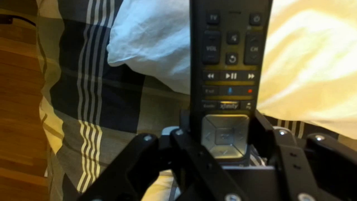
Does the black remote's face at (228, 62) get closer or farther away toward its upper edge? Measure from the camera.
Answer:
Closer
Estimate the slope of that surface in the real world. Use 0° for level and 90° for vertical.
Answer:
7 deg
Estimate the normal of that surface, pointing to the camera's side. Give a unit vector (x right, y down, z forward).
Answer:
[0.05, 0.33, -0.94]
